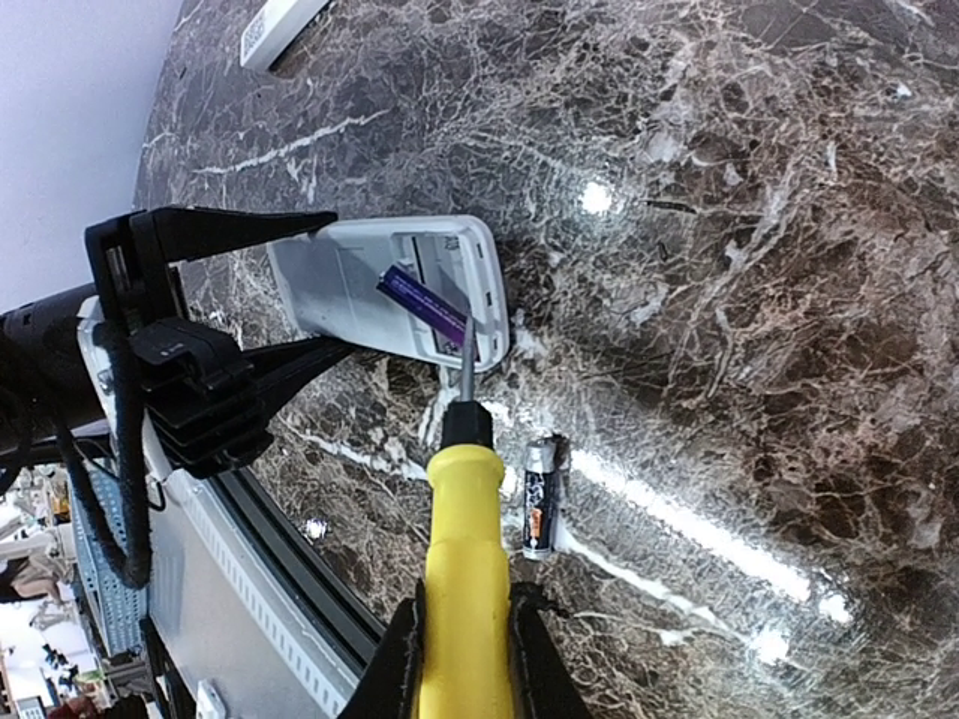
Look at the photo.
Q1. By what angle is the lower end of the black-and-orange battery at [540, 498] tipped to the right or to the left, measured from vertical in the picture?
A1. Left by 3°

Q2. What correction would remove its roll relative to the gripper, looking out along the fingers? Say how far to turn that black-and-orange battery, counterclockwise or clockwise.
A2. Turn it CCW by 1°

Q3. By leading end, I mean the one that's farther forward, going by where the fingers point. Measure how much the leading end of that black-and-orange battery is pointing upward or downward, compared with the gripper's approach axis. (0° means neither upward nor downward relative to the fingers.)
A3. Up by 68°

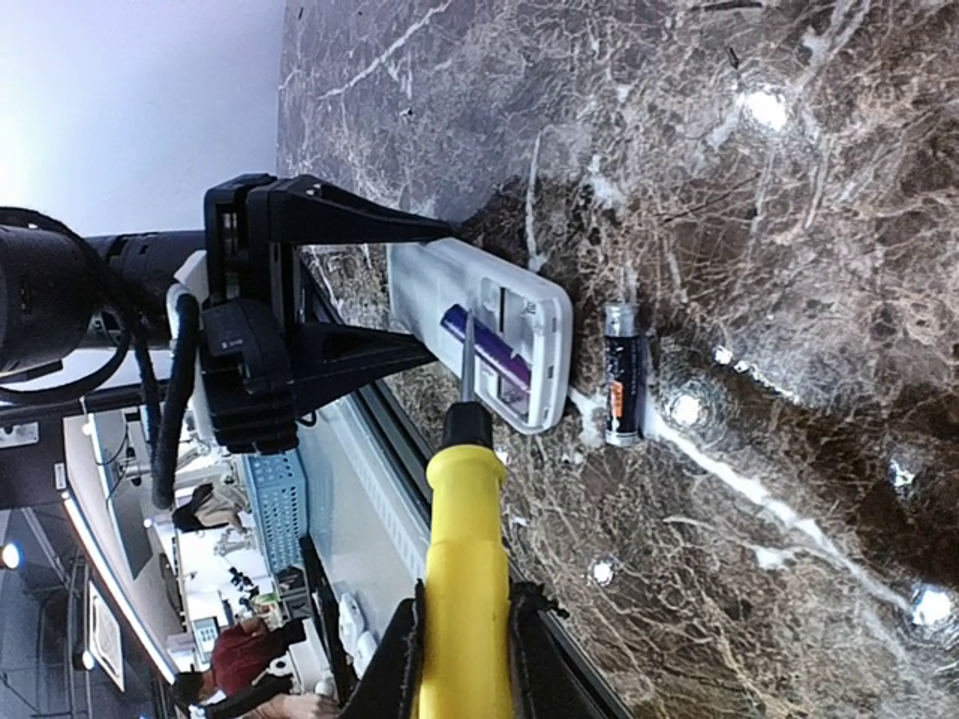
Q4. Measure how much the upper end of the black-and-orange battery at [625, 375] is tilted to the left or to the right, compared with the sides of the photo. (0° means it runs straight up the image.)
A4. Left by 1°

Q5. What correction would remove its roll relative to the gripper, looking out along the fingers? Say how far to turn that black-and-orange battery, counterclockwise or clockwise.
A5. Turn it CW by 4°

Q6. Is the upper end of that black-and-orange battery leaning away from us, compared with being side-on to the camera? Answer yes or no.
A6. No

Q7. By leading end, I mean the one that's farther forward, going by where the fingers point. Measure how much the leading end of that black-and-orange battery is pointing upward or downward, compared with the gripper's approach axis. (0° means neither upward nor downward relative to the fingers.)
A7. Up by 74°

